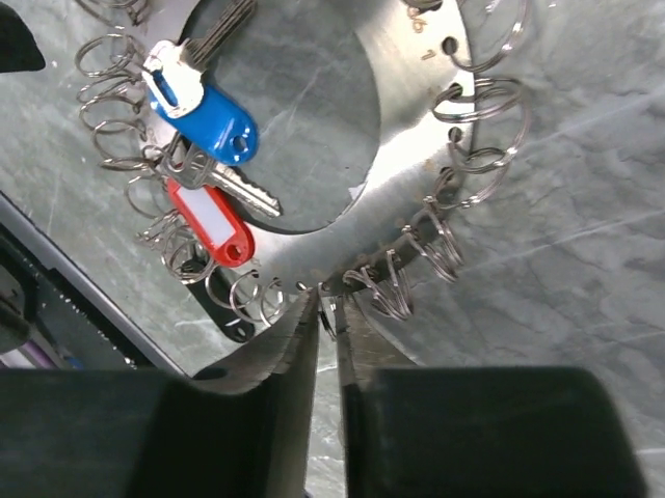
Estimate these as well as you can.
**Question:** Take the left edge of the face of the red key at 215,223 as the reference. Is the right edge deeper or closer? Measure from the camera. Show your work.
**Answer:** Normal (right, down, forward): x=-0.39, y=0.31, z=-0.87
Result: Closer.

